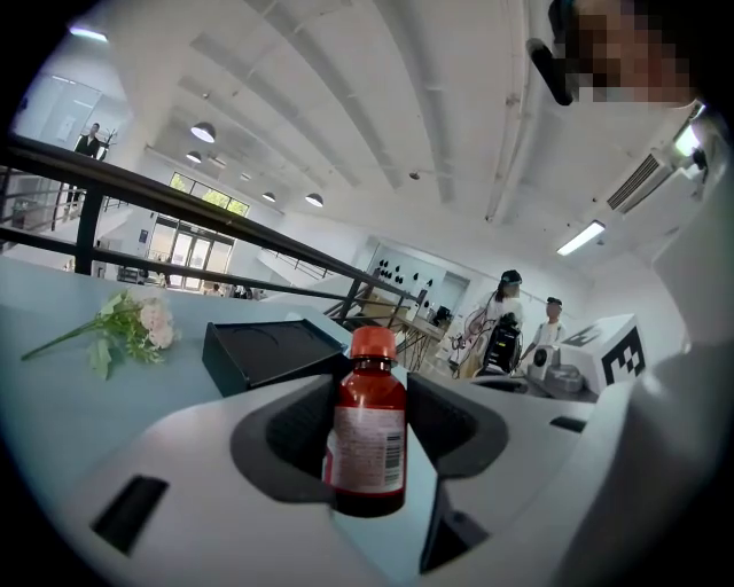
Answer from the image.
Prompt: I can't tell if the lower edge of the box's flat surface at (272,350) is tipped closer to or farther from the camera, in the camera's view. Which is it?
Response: Closer.

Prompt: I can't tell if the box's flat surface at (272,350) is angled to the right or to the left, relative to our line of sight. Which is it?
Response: Right.

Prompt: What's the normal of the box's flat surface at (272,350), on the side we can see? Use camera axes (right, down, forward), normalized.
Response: x=0.45, y=-0.89, z=-0.08

